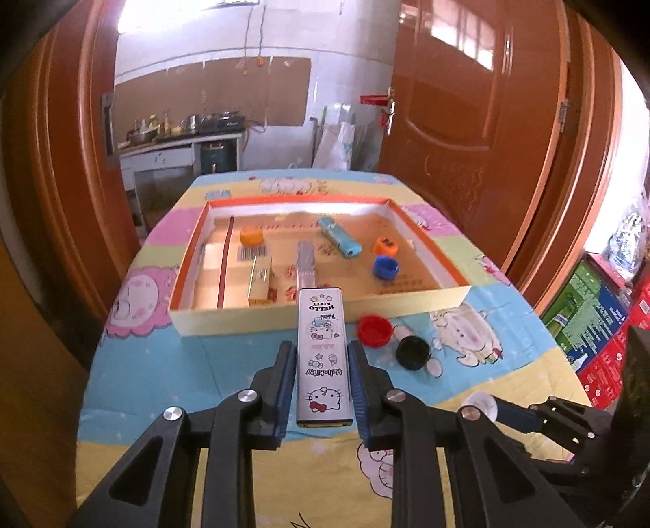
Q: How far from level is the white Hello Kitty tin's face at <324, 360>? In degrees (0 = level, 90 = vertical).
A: 9 deg
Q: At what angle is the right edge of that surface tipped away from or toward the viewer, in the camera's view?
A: Away from the viewer by 3 deg
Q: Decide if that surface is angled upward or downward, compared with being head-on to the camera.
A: Upward
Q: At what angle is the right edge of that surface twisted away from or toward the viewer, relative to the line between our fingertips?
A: Away from the viewer by 1 deg
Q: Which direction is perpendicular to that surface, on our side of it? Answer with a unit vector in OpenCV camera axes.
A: [0.04, -0.71, -0.70]
